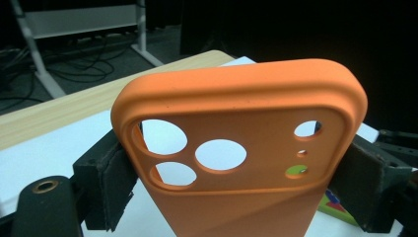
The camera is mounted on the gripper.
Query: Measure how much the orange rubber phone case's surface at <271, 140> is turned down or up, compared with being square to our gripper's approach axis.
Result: Down by 21 degrees.
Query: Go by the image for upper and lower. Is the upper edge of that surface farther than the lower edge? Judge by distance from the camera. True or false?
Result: False.
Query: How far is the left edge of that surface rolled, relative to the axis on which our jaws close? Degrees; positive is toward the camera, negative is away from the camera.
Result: -3
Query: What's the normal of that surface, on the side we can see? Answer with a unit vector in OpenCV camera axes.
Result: [-0.05, 0.62, -0.78]
